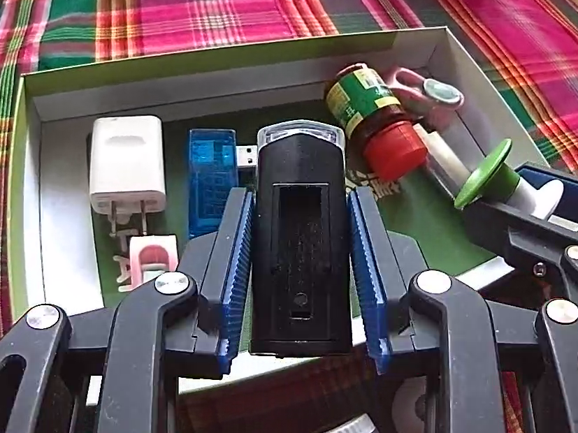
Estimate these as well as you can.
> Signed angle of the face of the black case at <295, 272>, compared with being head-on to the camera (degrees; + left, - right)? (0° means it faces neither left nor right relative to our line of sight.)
0
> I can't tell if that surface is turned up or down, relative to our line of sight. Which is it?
Up.
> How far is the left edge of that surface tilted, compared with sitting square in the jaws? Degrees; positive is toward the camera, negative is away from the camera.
0
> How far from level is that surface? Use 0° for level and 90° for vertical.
15°.
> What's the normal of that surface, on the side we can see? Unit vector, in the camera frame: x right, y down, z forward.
x=-0.01, y=-0.27, z=-0.96
